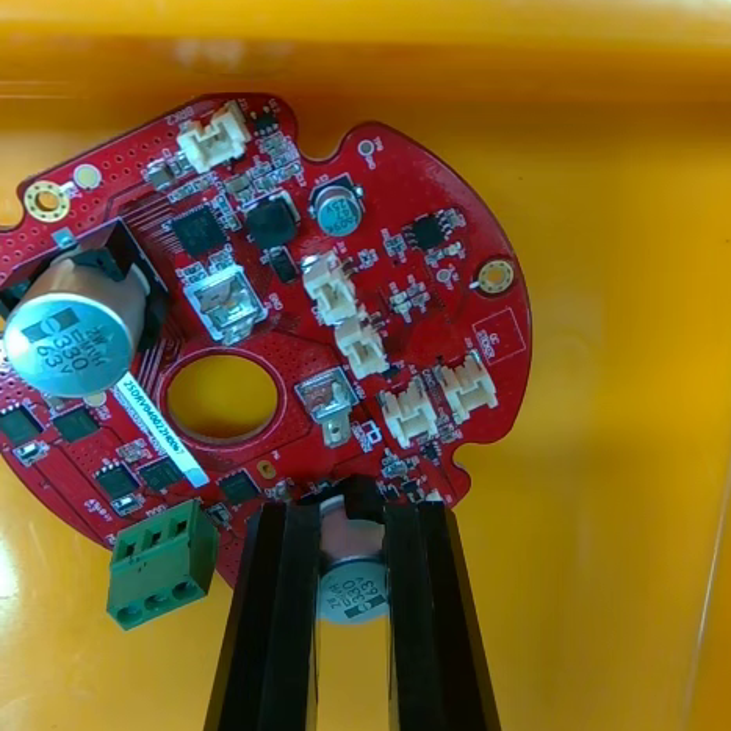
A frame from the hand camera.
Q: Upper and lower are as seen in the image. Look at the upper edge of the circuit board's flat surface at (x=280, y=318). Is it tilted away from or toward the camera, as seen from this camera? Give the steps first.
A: Normal (right, down, forward): (0.18, 0.47, -0.86)
Result: Toward.
